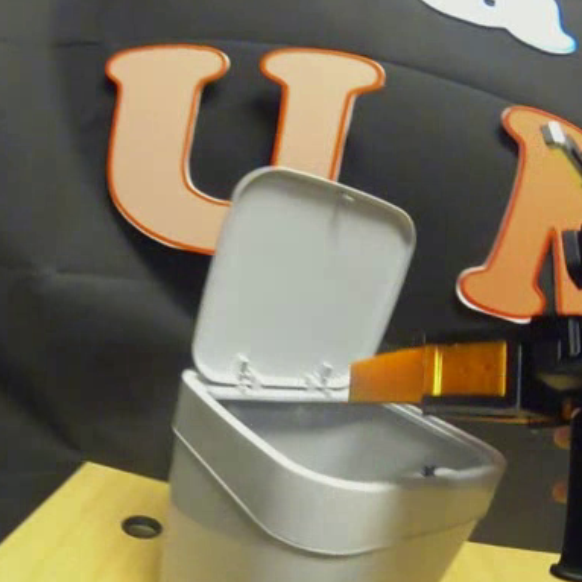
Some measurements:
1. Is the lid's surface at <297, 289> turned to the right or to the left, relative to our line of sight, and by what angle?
right by 36°
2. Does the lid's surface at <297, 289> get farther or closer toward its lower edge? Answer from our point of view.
farther
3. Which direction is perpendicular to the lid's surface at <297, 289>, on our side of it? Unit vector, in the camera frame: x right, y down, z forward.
(0.57, 0.24, -0.79)
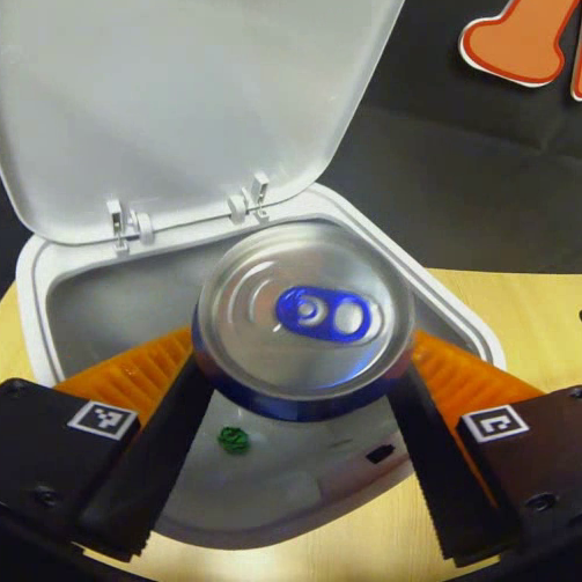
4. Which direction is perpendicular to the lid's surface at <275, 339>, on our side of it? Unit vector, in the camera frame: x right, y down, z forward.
(0.04, -0.18, -0.98)
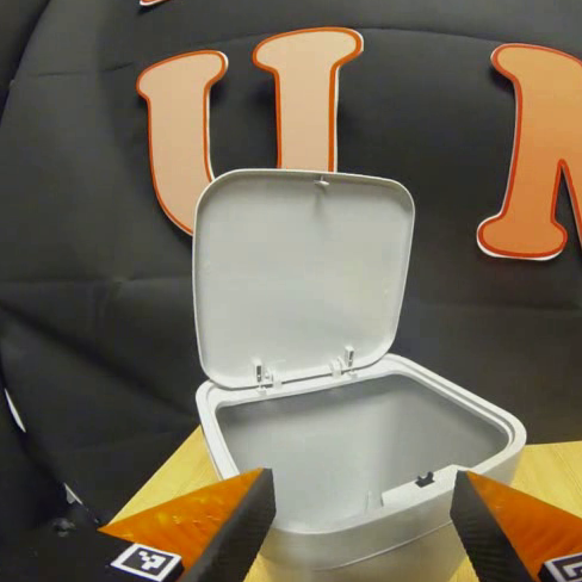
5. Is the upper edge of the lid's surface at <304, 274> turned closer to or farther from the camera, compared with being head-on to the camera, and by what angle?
closer by 16°
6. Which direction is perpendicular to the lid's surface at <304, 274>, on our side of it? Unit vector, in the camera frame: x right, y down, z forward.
(0.39, 0.29, -0.87)
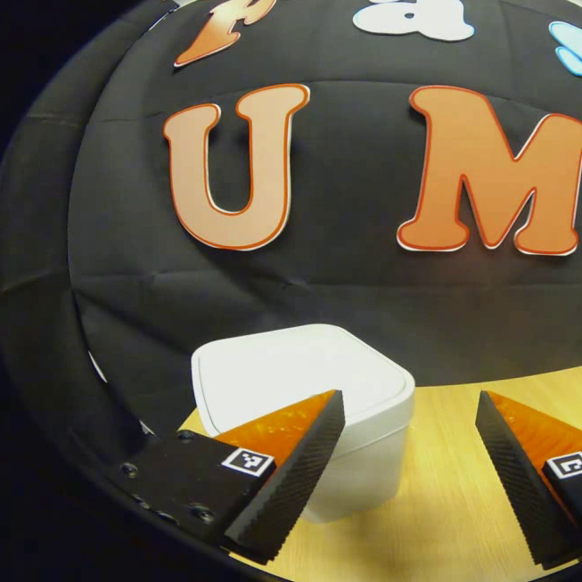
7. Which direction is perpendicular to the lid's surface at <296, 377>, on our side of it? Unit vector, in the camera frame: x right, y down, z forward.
(-0.05, -0.94, -0.33)
